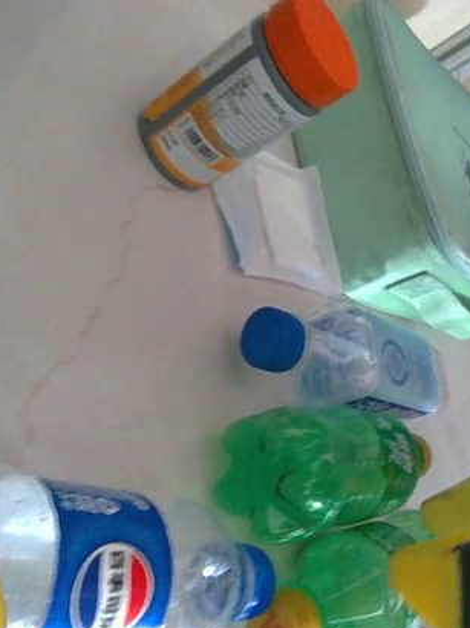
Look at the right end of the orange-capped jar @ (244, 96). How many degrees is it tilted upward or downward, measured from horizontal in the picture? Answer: up by 33°
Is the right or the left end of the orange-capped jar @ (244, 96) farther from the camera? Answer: left
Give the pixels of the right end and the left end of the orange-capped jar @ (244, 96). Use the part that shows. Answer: (344, 32) and (150, 158)
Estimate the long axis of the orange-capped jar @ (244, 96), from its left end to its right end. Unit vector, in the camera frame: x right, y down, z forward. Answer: x=0.75, y=-0.30, z=-0.59
